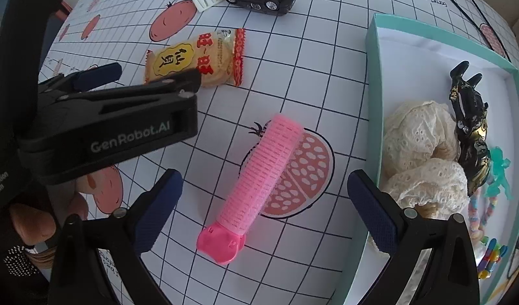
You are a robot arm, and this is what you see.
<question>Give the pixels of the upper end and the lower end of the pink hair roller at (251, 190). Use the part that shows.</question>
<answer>(290, 119) and (210, 259)</answer>
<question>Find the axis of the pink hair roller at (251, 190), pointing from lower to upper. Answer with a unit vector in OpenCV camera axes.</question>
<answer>(0.48, -0.88, 0.01)</answer>
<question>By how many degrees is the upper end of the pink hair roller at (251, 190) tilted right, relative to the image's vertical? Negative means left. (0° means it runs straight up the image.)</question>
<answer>30</answer>
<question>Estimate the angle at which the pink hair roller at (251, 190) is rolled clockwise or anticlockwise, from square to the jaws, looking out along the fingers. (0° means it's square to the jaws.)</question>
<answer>31 deg clockwise</answer>
